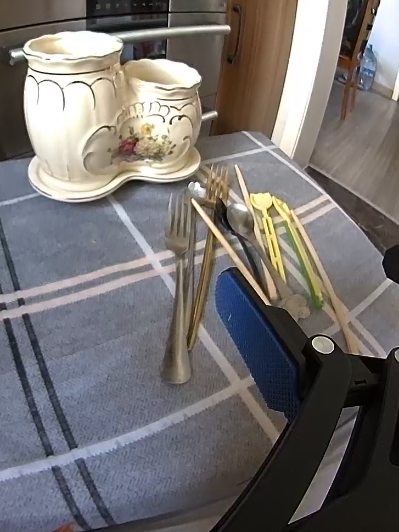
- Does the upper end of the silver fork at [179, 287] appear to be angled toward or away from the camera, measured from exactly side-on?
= Away.
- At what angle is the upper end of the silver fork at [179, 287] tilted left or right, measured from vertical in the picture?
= 0 degrees.
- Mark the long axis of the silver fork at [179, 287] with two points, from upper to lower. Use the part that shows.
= [177, 190] and [176, 384]
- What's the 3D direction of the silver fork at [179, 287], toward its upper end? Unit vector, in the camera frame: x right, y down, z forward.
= [-0.06, -0.77, 0.64]
